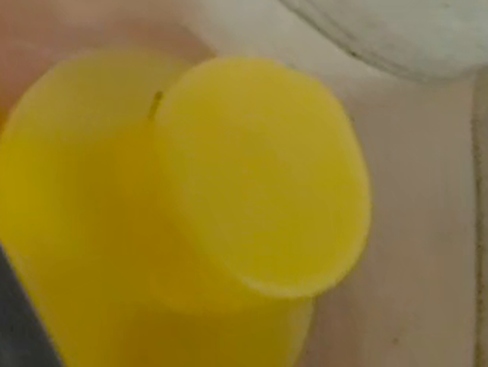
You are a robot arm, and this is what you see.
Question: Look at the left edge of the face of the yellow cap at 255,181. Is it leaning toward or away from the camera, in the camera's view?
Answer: Toward

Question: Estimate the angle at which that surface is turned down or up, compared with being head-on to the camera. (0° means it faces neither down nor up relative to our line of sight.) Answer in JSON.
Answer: {"direction": "up", "degrees": 8}

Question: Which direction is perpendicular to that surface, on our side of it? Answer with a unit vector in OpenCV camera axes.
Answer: x=0.29, y=-0.13, z=-0.95

